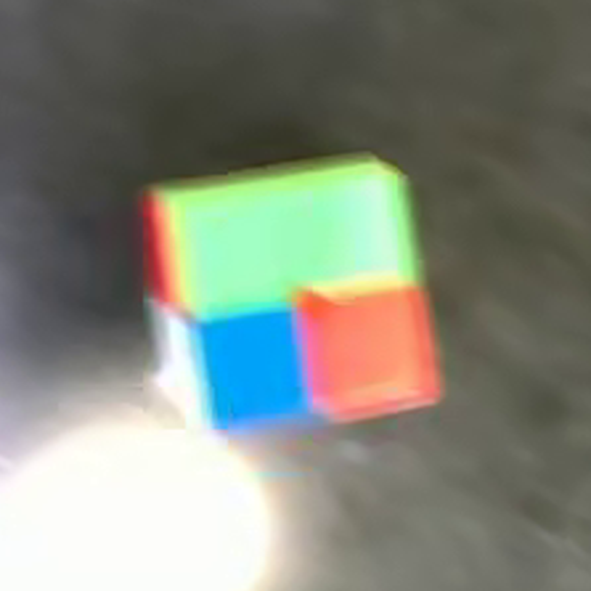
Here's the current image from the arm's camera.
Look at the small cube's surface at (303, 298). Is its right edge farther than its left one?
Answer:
Yes
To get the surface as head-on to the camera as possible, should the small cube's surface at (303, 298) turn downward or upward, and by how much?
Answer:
Turn it 4° upward
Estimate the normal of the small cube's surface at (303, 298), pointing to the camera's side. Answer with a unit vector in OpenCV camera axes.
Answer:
[0.27, 0.06, -0.96]
